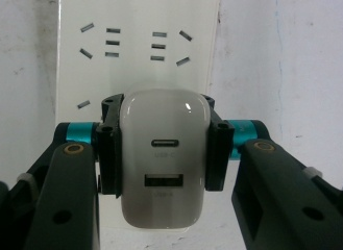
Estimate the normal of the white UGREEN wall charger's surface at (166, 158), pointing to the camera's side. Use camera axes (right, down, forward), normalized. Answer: (0.12, 0.19, -0.97)
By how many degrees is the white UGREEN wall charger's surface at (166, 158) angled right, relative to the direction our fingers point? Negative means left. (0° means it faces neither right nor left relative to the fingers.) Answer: -2
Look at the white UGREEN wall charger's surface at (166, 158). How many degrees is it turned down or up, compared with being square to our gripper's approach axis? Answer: up by 7°
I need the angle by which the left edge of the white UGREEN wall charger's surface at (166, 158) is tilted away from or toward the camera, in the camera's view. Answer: toward by 6°
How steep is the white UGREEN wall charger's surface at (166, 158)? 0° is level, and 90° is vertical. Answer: 2°
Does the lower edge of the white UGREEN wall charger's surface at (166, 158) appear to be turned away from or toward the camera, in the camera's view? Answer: away
